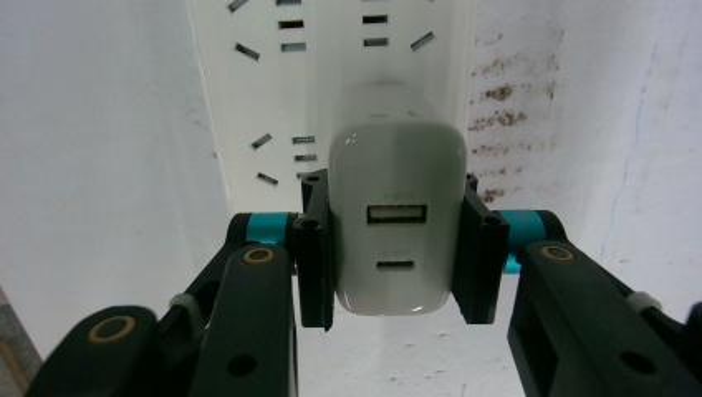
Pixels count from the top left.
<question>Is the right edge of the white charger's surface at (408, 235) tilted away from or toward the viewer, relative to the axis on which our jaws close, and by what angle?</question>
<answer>0°</answer>
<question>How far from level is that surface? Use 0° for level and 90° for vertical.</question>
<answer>4°</answer>
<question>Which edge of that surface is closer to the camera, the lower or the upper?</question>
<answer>The upper edge</answer>
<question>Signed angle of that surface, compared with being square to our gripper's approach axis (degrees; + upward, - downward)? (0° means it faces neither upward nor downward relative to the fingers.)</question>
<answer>-3</answer>
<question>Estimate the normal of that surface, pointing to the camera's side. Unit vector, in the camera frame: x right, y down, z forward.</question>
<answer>[0.01, 0.36, -0.93]</answer>
